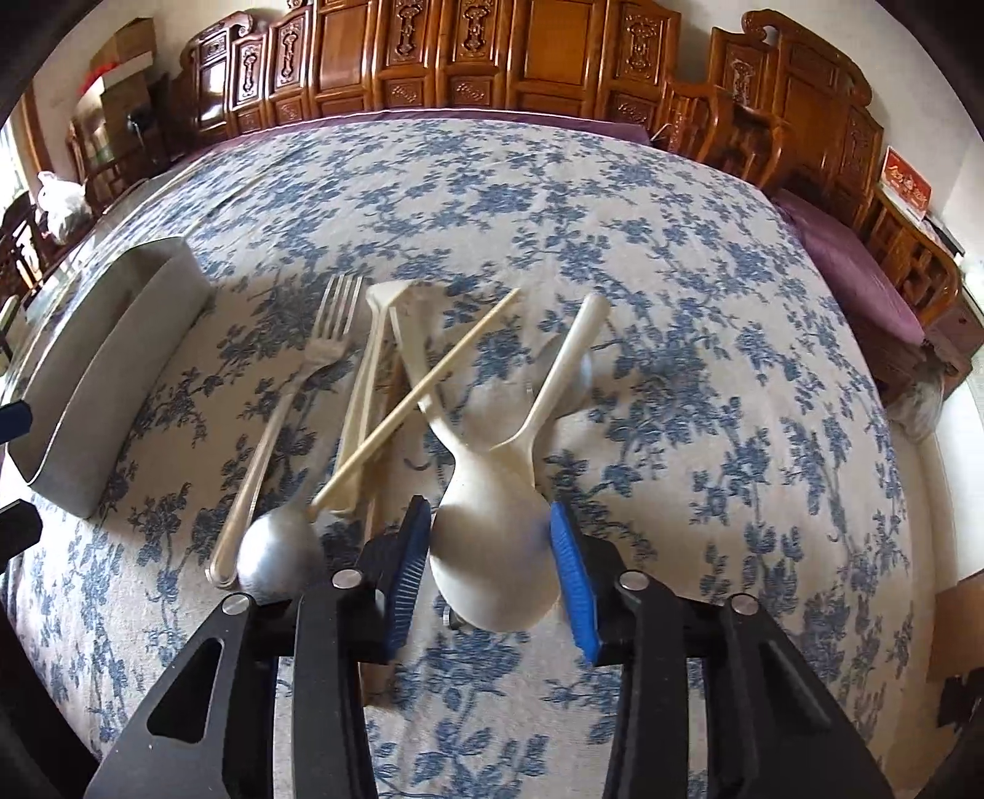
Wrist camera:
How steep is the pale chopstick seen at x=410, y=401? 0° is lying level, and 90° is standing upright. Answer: 2°
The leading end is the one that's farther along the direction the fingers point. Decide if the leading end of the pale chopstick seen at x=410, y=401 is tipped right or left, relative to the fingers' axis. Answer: right
